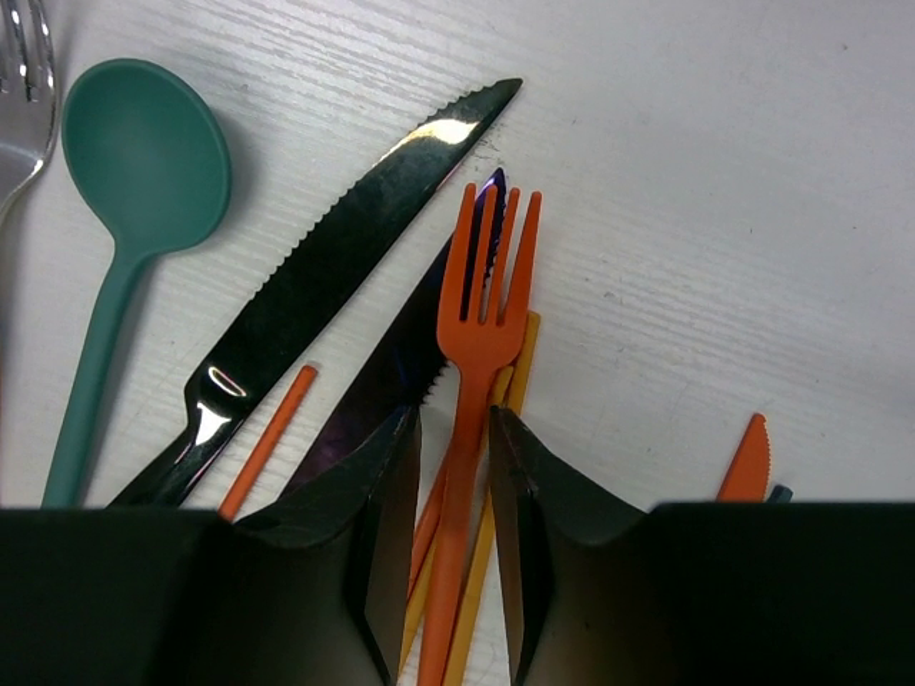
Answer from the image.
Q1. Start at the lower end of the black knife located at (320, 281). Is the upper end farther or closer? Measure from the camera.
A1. closer

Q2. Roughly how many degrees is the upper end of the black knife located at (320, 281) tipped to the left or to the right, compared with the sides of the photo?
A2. right by 40°

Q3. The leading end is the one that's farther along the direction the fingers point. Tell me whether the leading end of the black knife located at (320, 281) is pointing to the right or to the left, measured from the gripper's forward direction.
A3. right

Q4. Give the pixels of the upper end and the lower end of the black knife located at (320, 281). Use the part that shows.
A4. (504, 63) and (125, 514)

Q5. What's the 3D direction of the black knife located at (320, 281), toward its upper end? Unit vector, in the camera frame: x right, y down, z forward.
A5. (0.66, -0.73, -0.14)

